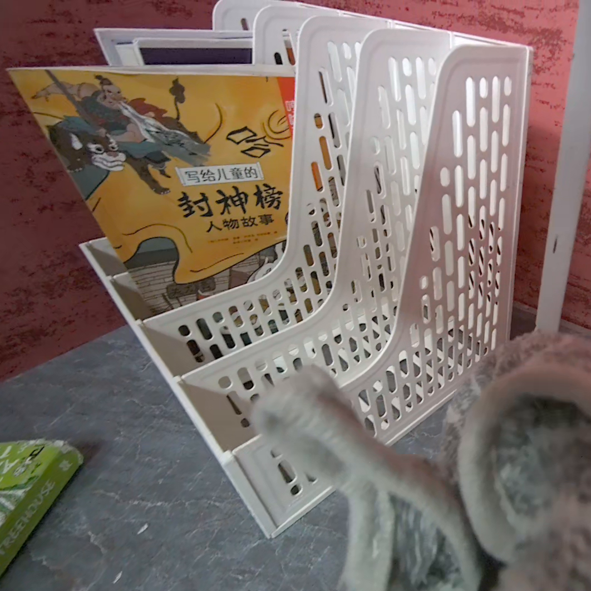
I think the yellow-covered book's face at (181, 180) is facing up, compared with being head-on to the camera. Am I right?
no
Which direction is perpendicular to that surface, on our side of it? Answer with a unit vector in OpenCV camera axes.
[0.12, 0.51, -0.85]
